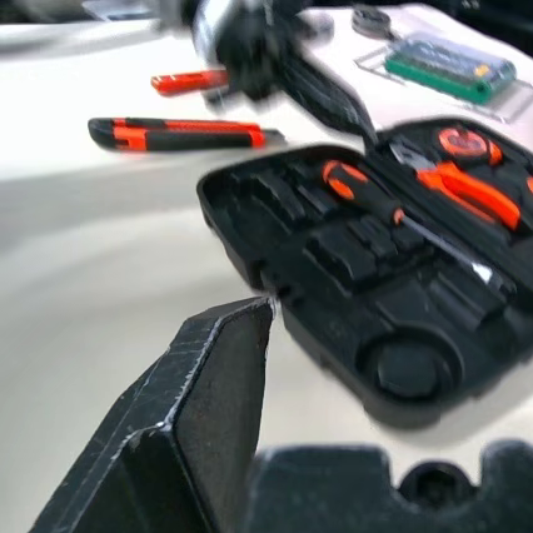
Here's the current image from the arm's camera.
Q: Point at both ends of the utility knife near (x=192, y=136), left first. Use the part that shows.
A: (x=89, y=136) and (x=283, y=136)
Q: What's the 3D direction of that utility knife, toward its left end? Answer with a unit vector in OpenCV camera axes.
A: x=-0.99, y=0.10, z=-0.12
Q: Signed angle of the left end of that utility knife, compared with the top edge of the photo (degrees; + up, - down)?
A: 0
